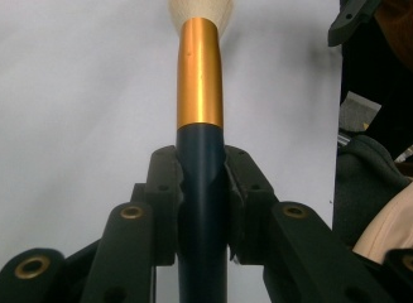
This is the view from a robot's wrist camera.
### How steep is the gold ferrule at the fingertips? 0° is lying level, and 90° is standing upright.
15 deg.

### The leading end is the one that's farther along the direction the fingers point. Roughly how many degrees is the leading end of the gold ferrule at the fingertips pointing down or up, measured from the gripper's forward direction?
53 deg up.

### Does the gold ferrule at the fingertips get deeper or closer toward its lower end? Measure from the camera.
Closer.

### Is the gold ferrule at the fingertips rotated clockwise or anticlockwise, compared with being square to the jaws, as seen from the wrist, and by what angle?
0 deg.

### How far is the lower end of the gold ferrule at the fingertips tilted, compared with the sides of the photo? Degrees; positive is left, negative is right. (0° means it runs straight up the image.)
-2

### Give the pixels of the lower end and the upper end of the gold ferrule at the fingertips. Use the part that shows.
column 202, row 128 and column 198, row 17

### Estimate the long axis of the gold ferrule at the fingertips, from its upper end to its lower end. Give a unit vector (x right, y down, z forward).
(0.04, 0.94, -0.33)

